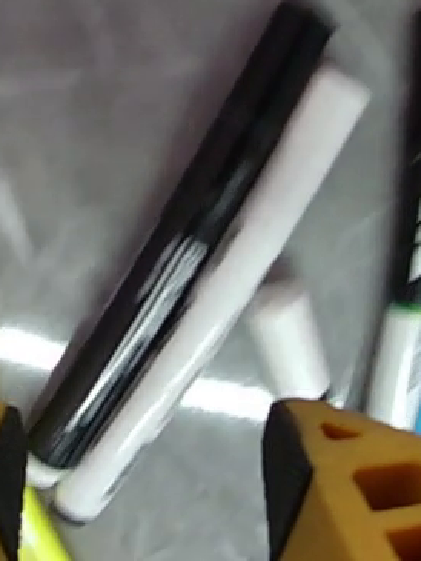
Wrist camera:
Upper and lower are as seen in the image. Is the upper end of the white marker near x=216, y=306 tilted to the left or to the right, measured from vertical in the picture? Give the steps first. Ends: upper x=352, y=78; lower x=66, y=517
Result: to the right
